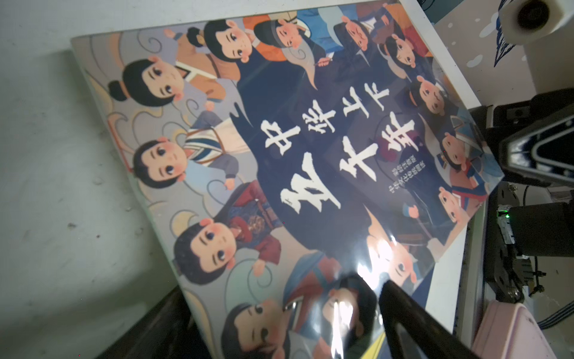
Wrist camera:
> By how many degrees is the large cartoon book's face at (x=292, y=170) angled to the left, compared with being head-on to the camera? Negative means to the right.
-25
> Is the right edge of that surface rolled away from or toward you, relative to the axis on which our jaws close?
Away.
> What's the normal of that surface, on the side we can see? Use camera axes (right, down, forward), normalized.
(0.38, -0.27, -0.88)
